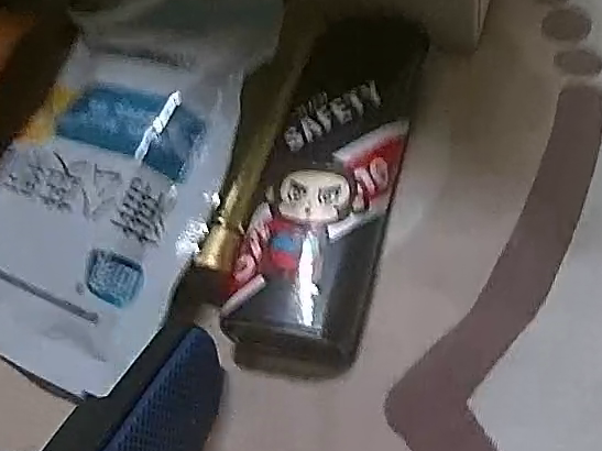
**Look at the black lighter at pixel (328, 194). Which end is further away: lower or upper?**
Upper.

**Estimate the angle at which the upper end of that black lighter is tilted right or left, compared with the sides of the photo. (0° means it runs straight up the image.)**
15° right.

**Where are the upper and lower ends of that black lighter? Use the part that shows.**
(381, 12) and (283, 376)

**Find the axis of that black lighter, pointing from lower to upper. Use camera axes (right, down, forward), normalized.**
x=0.24, y=-0.85, z=0.47

